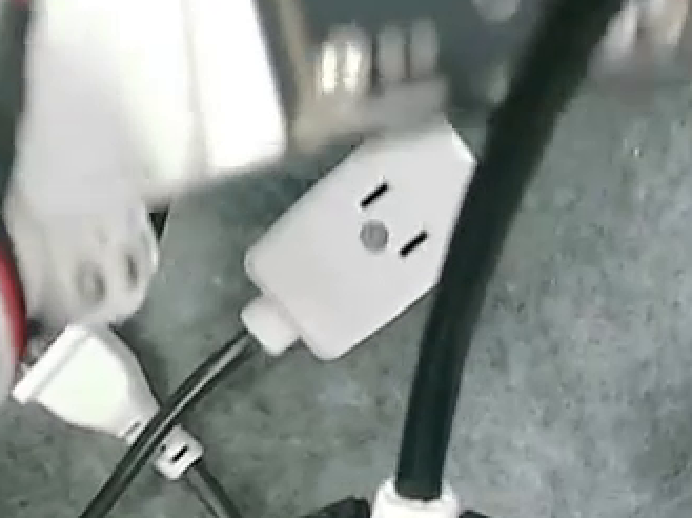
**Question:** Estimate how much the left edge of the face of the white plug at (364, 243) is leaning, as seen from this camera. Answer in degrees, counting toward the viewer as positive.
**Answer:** -4

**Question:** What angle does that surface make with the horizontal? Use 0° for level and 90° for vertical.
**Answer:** 3°.

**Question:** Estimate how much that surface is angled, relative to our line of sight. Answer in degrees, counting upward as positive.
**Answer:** 1

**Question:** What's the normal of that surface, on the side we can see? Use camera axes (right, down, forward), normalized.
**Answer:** (-0.09, 0.00, -1.00)

